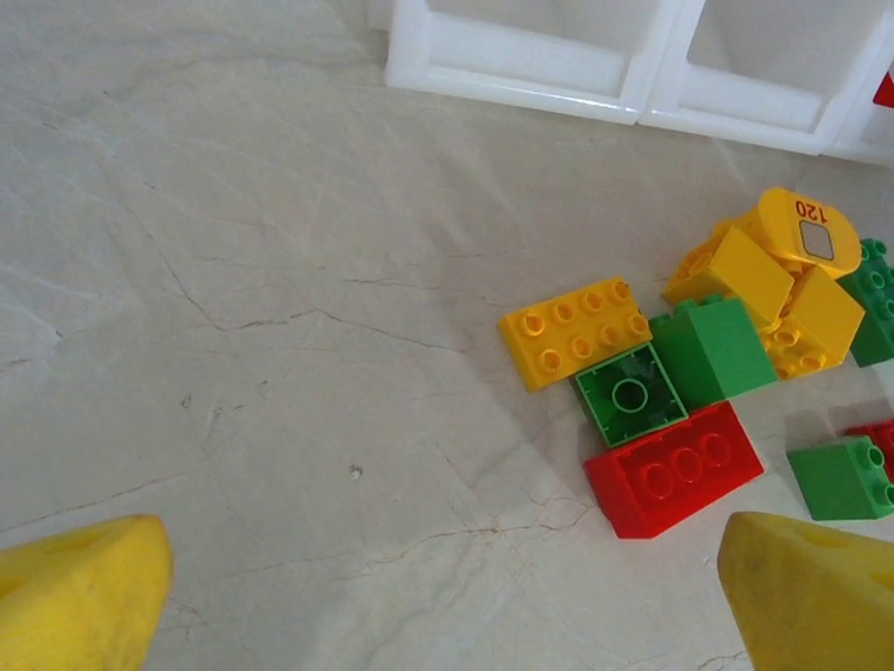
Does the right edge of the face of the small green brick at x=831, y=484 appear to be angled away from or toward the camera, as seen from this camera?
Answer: toward
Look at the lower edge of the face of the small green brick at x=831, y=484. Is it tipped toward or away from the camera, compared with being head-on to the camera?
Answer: away
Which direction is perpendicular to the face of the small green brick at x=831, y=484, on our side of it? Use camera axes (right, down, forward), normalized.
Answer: x=-0.91, y=0.10, z=-0.40
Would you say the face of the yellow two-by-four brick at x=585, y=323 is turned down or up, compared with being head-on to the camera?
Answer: up
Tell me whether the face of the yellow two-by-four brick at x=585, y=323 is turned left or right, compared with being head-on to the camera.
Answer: right
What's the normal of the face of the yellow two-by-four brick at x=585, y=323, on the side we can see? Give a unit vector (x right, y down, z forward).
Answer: x=0.28, y=-0.34, z=-0.90
